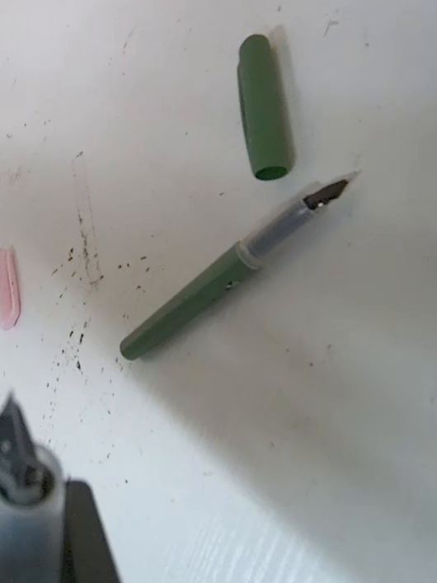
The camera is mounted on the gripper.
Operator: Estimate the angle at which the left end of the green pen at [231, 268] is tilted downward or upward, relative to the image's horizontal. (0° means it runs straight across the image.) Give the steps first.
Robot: Ends: left [123, 357]; right [351, 169]
Result: 40° downward
